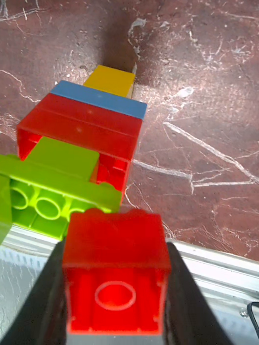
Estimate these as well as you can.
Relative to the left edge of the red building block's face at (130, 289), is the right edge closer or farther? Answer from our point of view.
farther
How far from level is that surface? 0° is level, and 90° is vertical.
23 deg
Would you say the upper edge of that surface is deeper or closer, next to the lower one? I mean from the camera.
closer
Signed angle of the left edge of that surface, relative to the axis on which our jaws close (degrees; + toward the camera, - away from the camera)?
3
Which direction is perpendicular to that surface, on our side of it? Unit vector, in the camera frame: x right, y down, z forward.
x=0.10, y=0.46, z=-0.88
